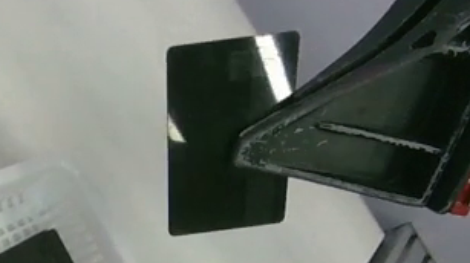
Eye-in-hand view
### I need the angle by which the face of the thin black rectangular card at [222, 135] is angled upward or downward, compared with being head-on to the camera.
Down by 13 degrees.

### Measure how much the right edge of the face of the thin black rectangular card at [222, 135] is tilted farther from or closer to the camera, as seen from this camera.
Farther by 23 degrees.

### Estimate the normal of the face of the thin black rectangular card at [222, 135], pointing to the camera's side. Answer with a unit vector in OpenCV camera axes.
x=0.40, y=0.21, z=-0.89

